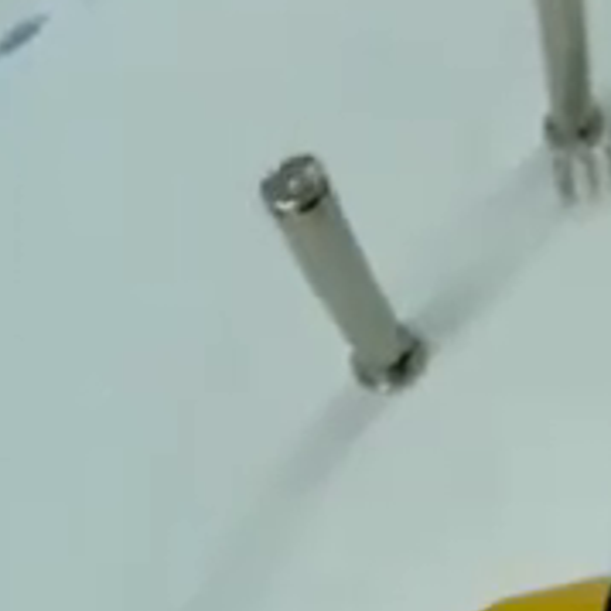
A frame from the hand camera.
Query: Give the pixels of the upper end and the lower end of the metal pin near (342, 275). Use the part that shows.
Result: (283, 163) and (406, 384)
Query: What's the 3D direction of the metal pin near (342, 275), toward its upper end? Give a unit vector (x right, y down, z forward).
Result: (-0.39, -0.56, -0.73)
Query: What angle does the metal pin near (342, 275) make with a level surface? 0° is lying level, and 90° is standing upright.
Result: 90 deg.
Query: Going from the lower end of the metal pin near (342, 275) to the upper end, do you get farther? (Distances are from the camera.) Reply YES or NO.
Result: NO
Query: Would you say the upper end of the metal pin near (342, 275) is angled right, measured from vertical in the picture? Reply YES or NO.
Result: NO
